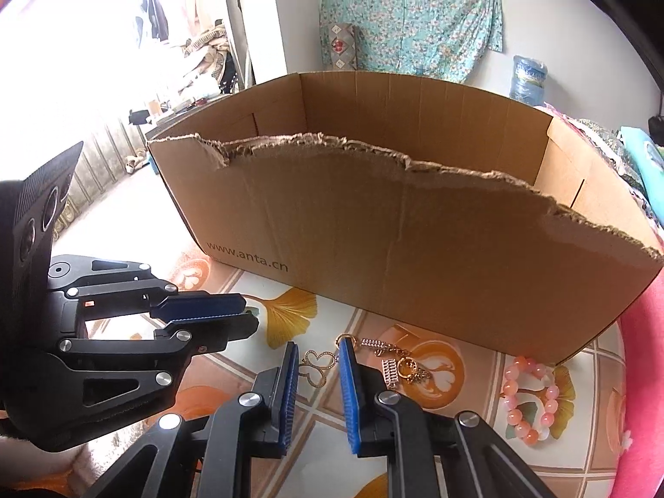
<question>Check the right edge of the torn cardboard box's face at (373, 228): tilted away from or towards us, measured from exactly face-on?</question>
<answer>Towards.</answer>
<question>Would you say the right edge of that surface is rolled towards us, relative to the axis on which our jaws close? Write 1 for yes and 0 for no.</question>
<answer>1</answer>
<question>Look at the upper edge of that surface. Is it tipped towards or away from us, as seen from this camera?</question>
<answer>Towards.</answer>
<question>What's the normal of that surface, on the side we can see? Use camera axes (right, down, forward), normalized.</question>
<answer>[-0.39, 0.69, -0.61]</answer>
